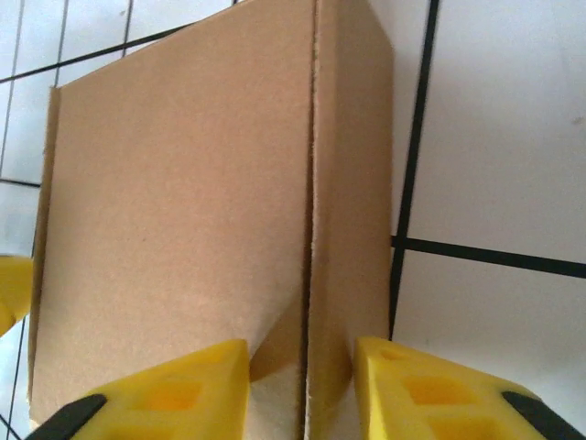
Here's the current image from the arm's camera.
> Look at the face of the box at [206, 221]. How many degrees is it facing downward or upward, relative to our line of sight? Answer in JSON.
{"direction": "up", "degrees": 8}
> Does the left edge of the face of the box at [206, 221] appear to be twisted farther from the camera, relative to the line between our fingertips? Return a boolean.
true
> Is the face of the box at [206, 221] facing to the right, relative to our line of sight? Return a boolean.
false
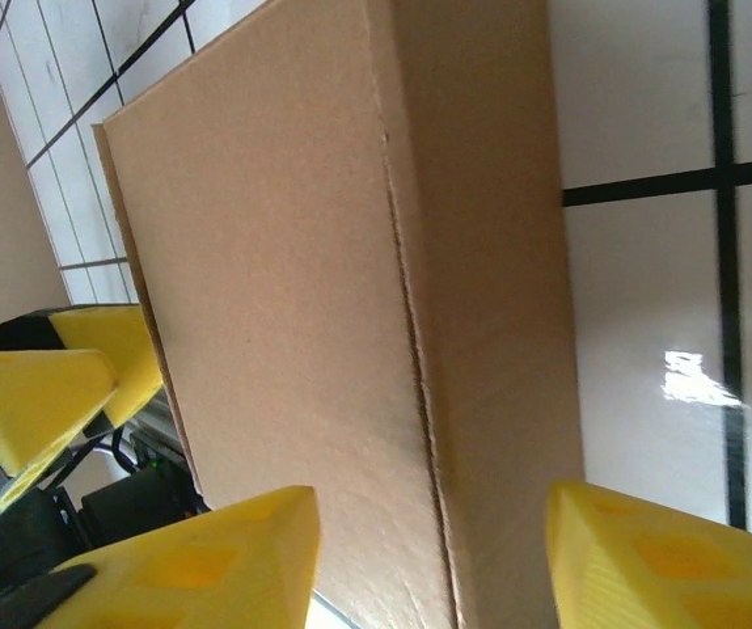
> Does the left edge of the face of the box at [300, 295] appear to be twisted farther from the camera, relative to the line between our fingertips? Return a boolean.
true
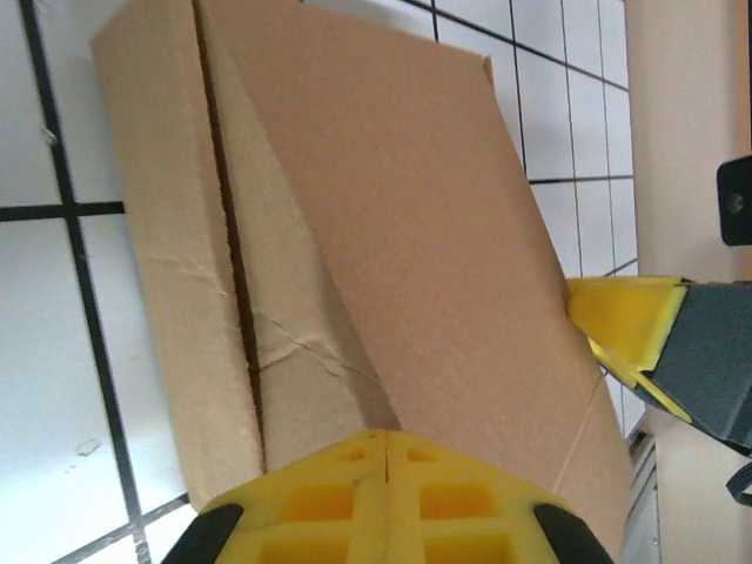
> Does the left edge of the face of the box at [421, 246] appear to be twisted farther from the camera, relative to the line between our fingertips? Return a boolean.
false
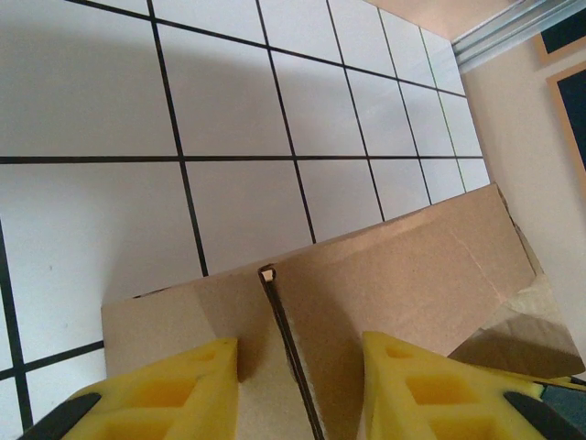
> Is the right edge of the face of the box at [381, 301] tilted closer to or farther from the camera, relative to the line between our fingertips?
farther
